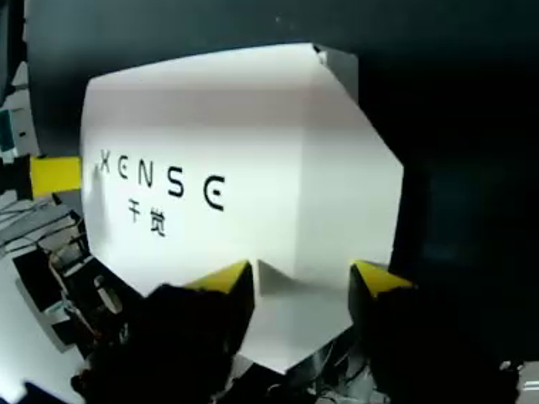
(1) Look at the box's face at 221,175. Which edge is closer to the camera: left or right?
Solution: the right edge
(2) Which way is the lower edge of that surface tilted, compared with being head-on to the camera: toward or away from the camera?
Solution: away from the camera
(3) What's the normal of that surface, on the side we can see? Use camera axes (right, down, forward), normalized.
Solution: (-0.54, 0.21, -0.81)
